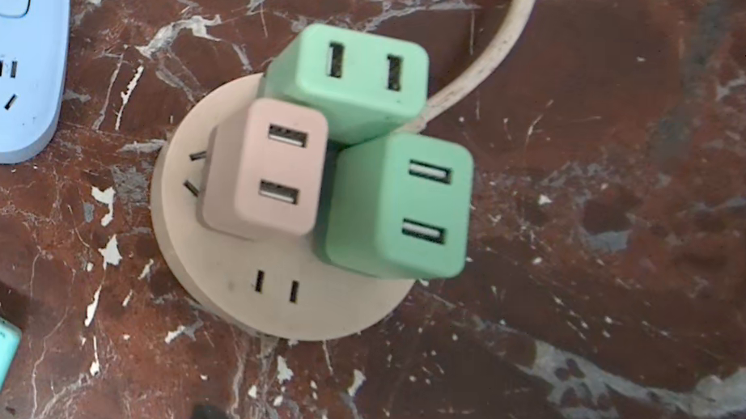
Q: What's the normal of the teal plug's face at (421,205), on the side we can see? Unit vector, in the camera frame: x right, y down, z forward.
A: x=0.47, y=-0.12, z=-0.87
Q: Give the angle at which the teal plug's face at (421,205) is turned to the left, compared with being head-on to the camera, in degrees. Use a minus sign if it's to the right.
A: -32
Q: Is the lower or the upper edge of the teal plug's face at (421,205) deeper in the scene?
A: Upper
